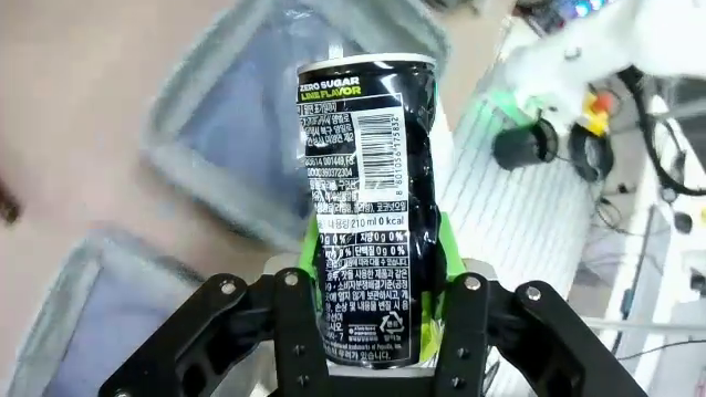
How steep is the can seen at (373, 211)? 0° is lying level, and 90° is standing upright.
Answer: 11 degrees
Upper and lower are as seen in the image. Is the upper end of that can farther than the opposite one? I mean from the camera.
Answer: nope
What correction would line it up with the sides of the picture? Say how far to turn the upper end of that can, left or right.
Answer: turn it right by 4 degrees
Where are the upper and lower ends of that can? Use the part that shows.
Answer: (360, 55) and (384, 367)
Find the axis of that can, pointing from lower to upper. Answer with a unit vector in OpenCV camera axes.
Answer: x=-0.08, y=-0.98, z=-0.19
